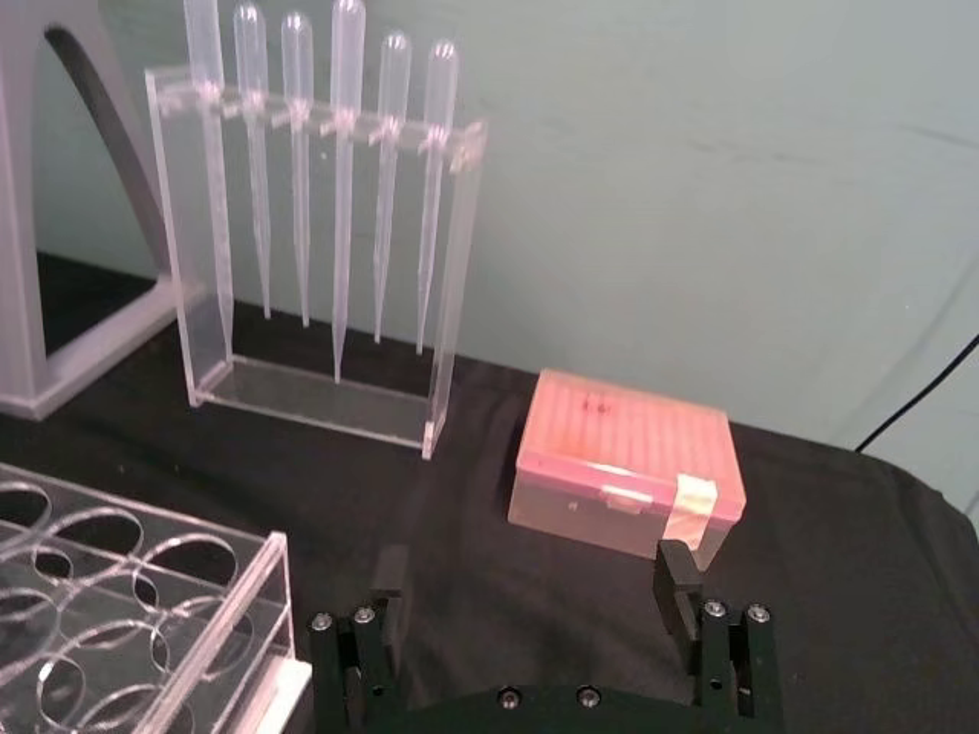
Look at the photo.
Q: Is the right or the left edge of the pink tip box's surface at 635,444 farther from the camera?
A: right
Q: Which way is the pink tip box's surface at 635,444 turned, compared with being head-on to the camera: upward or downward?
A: up
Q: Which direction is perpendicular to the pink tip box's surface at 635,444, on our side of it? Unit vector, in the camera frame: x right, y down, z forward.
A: x=0.15, y=-0.83, z=-0.53
